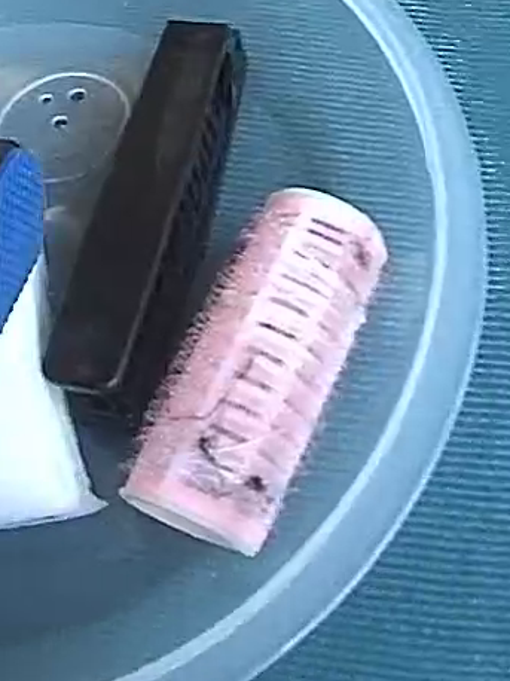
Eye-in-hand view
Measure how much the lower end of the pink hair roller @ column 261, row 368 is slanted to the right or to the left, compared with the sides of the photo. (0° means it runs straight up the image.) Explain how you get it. Ends: lower column 186, row 535; upper column 335, row 197
Result: 24° left
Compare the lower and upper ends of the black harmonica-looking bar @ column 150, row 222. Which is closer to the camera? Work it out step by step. Ends: upper column 212, row 19; lower column 93, row 424
Axis, lower to upper (right, down, forward): [0.17, -0.88, 0.44]
Result: lower
